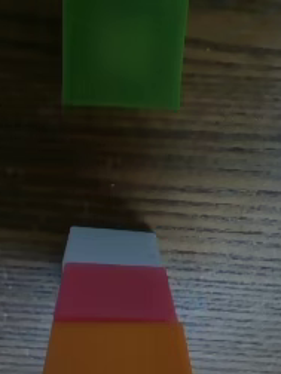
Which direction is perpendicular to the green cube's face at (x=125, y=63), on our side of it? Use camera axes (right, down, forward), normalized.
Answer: [0.07, 0.25, -0.96]
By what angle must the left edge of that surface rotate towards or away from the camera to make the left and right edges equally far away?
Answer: turn it away from the camera by 2 deg
